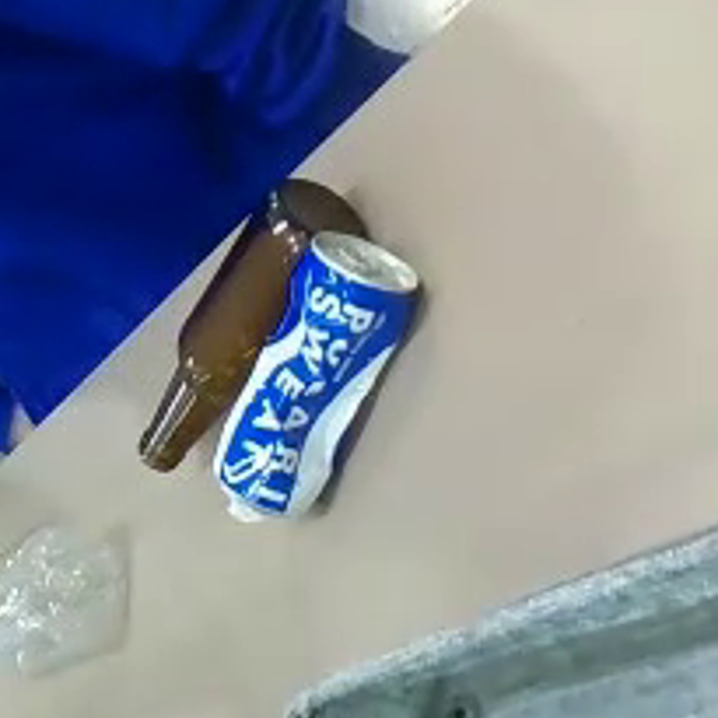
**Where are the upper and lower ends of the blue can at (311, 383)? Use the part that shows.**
(377, 245) and (245, 520)

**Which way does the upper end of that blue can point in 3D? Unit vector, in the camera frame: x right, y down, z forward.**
(0.42, -0.85, -0.32)

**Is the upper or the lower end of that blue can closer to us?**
the upper end

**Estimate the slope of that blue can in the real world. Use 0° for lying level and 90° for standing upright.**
1 degree

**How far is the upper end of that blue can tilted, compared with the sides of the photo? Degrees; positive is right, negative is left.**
26

